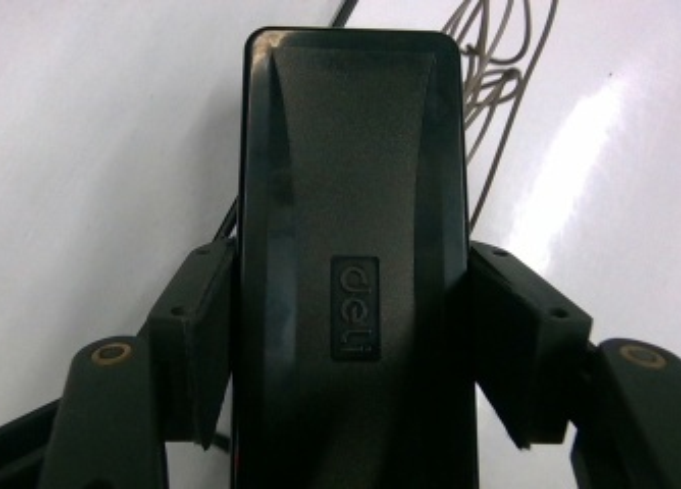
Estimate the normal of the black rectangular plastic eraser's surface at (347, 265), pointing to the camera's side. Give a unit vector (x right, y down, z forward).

(0.10, -0.16, -0.98)

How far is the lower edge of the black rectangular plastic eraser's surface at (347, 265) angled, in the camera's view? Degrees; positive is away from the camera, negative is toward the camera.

-7

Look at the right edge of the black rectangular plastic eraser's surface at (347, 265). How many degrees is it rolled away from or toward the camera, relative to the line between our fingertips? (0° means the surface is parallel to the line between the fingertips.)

1° away

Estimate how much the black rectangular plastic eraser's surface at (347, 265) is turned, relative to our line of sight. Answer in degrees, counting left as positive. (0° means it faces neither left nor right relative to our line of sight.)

-6

